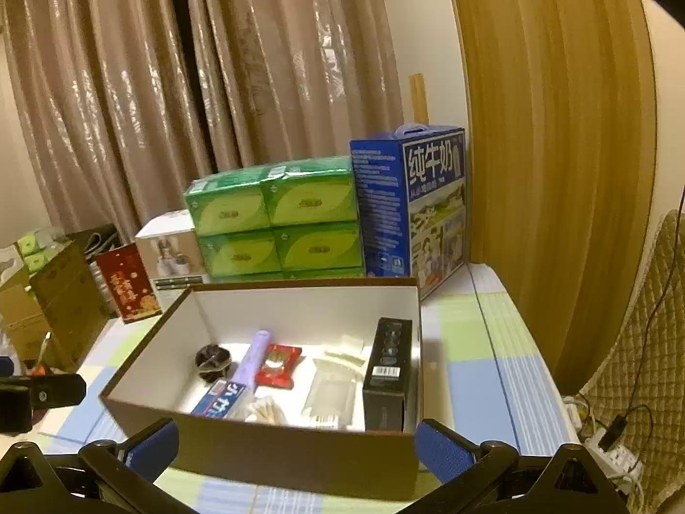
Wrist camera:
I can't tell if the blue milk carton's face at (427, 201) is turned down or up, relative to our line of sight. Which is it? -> down
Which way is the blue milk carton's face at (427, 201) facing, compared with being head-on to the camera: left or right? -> right
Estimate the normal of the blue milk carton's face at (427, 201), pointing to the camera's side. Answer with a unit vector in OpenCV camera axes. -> x=0.74, y=0.21, z=-0.64
